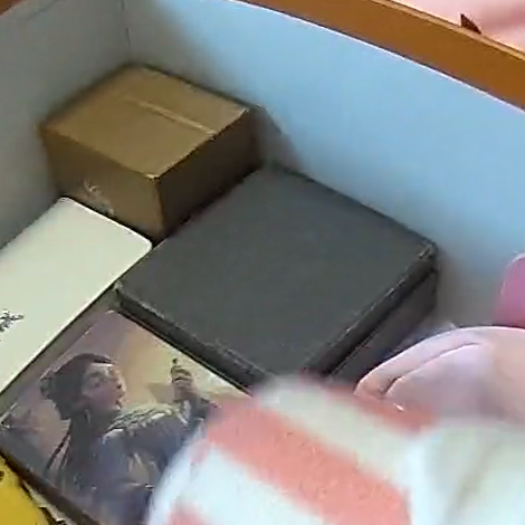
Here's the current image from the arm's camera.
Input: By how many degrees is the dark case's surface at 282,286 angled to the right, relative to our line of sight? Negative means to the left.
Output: -5
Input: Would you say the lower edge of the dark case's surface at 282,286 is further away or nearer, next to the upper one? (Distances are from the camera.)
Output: Nearer
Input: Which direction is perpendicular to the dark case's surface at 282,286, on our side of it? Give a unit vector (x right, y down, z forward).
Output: (-0.09, -0.65, -0.75)
